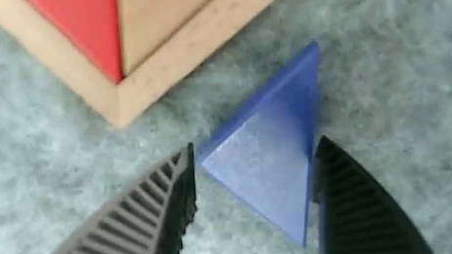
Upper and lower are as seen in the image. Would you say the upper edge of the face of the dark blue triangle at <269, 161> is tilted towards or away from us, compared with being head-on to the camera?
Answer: towards
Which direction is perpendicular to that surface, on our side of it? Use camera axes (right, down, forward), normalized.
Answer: [0.02, 0.38, -0.93]
